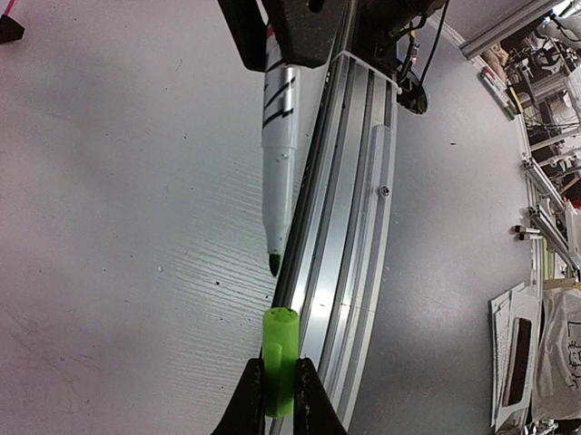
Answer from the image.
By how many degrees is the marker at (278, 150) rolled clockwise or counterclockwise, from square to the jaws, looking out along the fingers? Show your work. Ends: upper (281, 24); lower (275, 275)
Axis, lower to upper (right, down, forward): [0.03, -0.98, -0.21]
Fingers: [-0.02, -0.45, 0.90]
Result: Clockwise by 2°.
